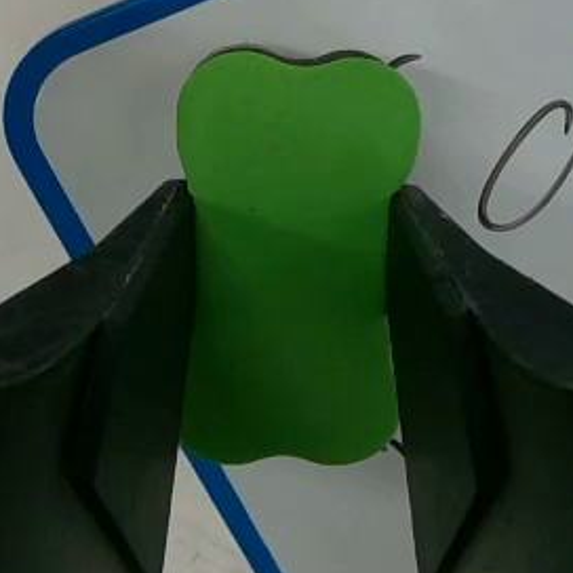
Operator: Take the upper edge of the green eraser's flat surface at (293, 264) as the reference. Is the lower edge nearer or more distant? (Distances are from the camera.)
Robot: more distant
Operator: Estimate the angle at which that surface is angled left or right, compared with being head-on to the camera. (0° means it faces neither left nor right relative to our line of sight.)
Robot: right by 4°
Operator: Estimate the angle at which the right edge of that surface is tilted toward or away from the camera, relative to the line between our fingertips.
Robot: away by 4°
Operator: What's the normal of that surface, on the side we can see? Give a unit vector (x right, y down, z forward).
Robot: [0.06, 0.28, -0.96]
